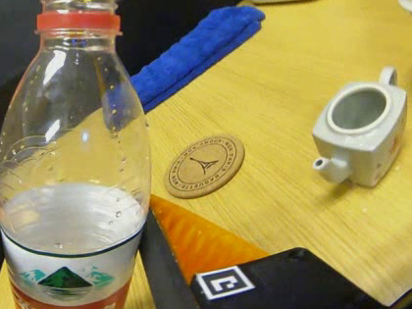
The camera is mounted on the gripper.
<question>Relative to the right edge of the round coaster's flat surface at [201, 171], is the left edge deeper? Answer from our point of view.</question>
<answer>yes</answer>
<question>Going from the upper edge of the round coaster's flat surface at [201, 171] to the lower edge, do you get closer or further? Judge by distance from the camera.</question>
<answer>closer</answer>
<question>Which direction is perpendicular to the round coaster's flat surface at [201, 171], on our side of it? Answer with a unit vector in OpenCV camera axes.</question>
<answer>[-0.45, -0.65, -0.61]</answer>
